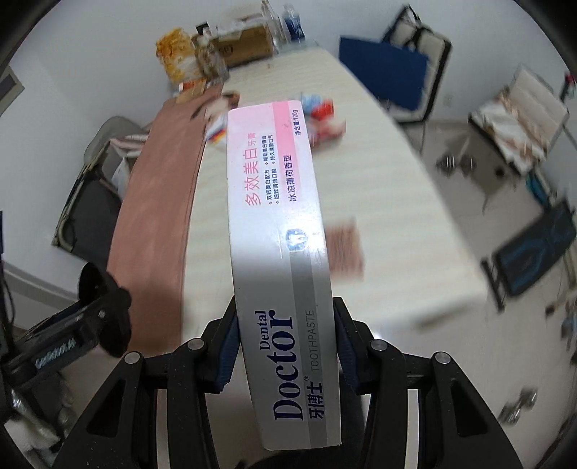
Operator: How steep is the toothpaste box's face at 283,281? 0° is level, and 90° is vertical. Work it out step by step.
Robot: Normal (right, down, forward): (-0.03, -0.18, -0.98)
Up: (-0.21, -0.42, -0.88)
Result: 19 degrees
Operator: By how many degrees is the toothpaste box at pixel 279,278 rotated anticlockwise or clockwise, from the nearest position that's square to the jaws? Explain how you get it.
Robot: Ends: upper 265,102; lower 298,450
Axis, lower to upper (right, down, forward): (-0.10, -0.98, 0.18)
Fingers: (-0.01, -0.21, 0.98)
Result: anticlockwise by 6 degrees
